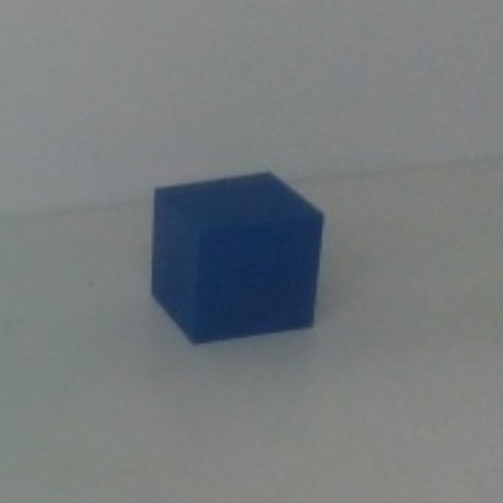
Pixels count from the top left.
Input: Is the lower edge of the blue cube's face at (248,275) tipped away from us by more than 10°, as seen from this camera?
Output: Yes.
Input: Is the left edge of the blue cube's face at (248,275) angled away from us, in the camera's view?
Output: No.
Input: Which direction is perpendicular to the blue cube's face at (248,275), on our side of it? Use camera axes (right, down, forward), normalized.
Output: [0.33, 0.44, -0.83]
